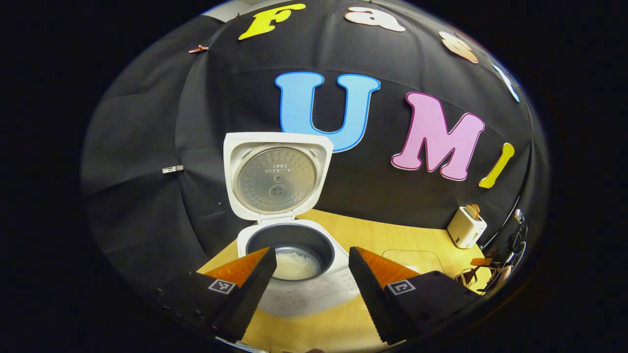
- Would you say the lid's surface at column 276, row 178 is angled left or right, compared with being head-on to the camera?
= right
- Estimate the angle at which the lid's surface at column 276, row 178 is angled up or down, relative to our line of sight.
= down by 30 degrees
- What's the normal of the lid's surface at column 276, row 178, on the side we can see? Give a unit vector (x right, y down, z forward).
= (0.44, 0.47, -0.76)
